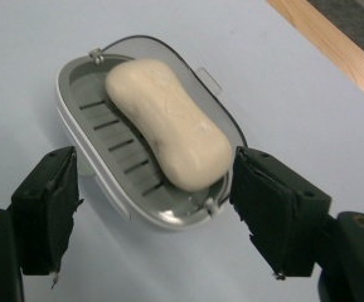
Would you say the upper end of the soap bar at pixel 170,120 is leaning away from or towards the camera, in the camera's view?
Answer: Away from the camera
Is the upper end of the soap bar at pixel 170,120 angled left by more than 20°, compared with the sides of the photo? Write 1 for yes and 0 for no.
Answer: 1
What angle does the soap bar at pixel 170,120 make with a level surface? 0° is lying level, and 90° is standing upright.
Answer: 1°
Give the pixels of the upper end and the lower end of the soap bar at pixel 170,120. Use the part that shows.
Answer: 125,58 and 214,182
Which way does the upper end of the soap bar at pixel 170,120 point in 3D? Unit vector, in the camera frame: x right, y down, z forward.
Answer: x=-0.57, y=-0.81, z=0.15
